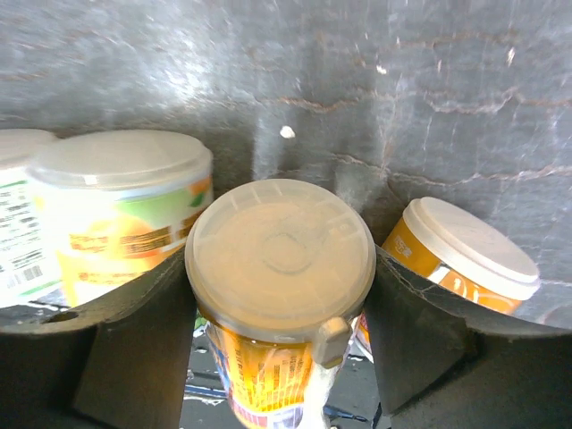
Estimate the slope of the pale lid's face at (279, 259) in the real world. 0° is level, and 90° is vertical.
58 degrees

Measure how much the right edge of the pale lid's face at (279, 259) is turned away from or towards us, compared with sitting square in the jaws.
away from us by 1 degree

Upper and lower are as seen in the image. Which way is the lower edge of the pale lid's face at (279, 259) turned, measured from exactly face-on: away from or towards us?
towards us

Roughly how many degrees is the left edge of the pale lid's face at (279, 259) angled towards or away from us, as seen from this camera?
towards us by 1 degree

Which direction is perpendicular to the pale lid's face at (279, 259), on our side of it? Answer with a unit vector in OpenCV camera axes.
x=0.03, y=-0.54, z=-0.84

